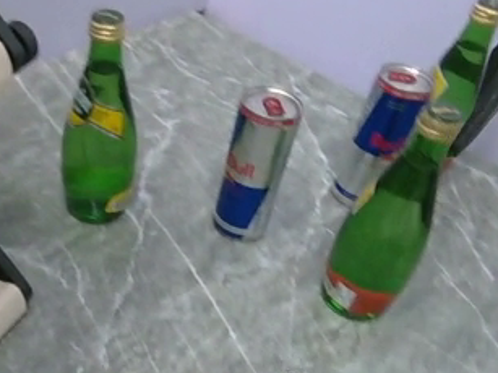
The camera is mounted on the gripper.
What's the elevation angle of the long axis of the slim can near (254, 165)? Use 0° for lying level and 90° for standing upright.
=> 88°
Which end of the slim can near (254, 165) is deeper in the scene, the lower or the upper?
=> the lower end
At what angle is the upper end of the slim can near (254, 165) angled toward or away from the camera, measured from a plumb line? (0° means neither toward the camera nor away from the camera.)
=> away from the camera by 2°
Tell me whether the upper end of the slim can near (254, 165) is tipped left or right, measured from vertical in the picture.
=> right
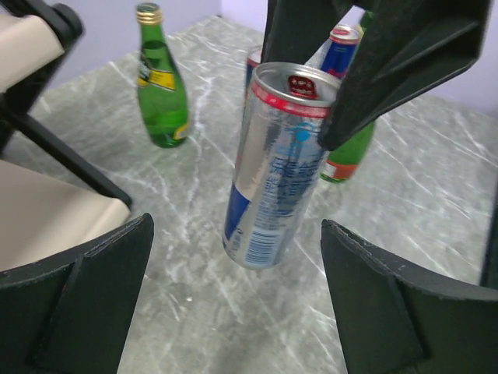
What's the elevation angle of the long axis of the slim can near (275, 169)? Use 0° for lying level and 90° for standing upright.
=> 76°
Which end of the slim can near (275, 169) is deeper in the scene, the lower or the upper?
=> the lower end
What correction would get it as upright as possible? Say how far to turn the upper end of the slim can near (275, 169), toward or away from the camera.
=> turn it toward the camera by 13°
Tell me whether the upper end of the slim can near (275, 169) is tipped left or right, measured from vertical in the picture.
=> right
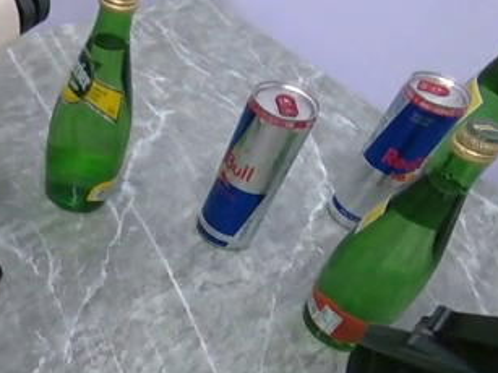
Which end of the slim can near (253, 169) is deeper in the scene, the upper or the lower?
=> the lower end
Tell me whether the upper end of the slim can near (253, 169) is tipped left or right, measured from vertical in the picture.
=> right
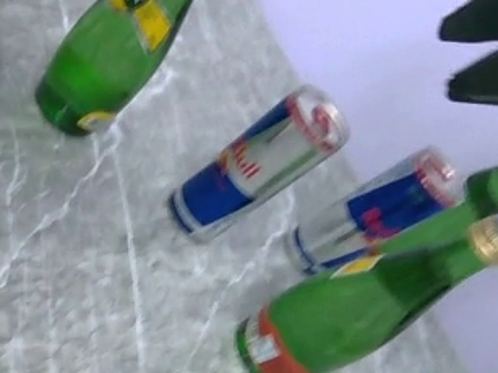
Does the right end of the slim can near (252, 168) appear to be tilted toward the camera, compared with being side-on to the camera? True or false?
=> true
